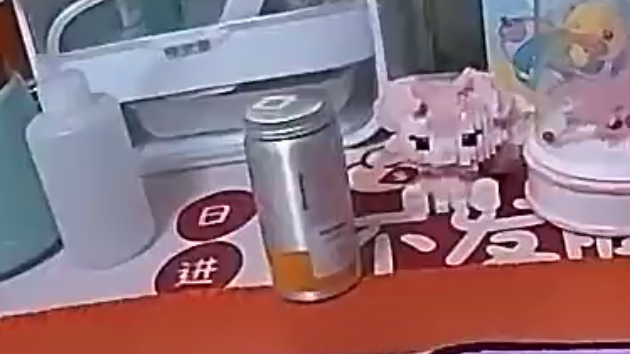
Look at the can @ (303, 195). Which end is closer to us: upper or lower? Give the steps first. Ends: lower (324, 300); upper (283, 90)
Axis, upper to lower (right, down, forward): x=0.17, y=0.92, z=0.36
Result: the upper end
